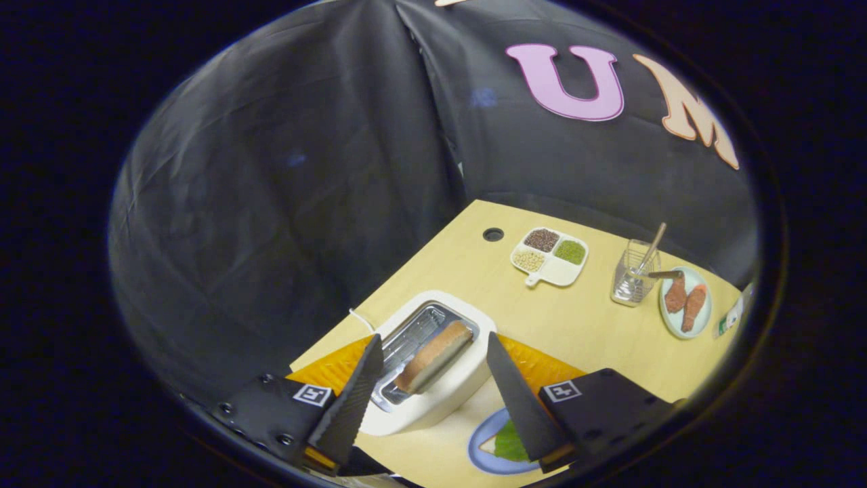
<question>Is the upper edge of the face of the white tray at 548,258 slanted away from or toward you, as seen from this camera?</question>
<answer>away</answer>
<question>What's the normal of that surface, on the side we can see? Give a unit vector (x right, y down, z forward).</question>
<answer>x=-0.25, y=-0.72, z=-0.65</answer>
